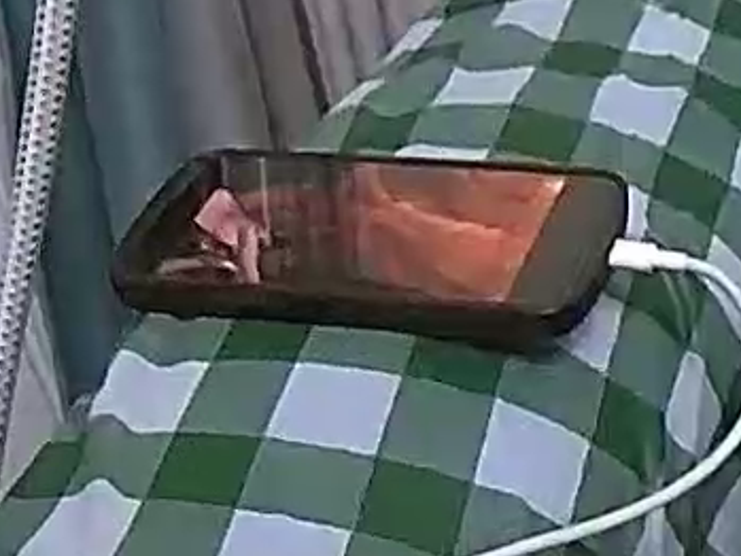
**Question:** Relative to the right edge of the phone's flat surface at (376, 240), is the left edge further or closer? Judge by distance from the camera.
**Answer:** Further

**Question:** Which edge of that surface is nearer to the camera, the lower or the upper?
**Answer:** Lower

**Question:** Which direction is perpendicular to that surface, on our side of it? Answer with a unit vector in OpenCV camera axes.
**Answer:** x=-0.16, y=-0.81, z=-0.57

